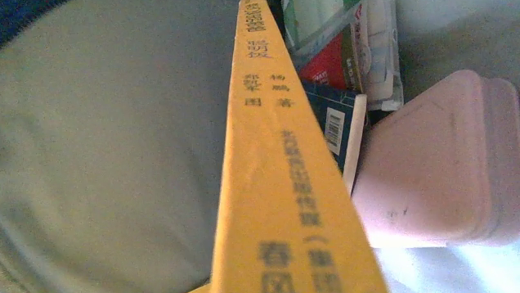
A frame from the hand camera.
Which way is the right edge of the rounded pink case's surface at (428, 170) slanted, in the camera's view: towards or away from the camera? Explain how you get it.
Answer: Normal (right, down, forward): [-0.98, -0.08, -0.20]
Result: Towards
